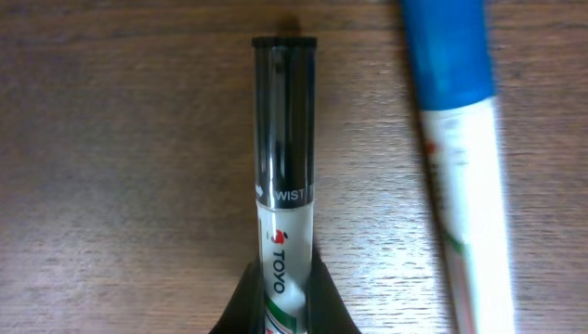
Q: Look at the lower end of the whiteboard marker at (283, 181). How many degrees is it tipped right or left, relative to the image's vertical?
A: right by 1°
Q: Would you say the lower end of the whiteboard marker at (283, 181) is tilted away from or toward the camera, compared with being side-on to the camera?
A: away
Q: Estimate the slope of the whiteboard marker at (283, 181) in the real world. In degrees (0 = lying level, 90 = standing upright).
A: 7°
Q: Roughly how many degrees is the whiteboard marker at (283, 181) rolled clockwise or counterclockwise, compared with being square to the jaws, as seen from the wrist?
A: counterclockwise by 1°
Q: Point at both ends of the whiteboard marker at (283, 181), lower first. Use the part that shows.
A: (285, 333) and (281, 36)
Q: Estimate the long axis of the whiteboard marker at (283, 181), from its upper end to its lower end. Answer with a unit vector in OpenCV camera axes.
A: x=0.00, y=0.97, z=0.24
